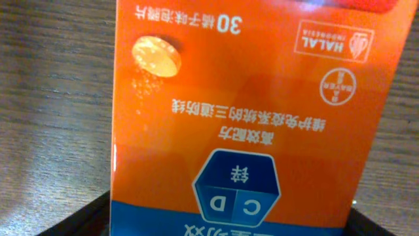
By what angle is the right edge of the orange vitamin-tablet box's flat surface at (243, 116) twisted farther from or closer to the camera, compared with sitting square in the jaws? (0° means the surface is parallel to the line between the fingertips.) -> 1° farther from the camera
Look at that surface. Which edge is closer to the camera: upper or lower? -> the upper edge
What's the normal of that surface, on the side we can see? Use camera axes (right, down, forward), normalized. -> (0.02, 0.21, -0.98)
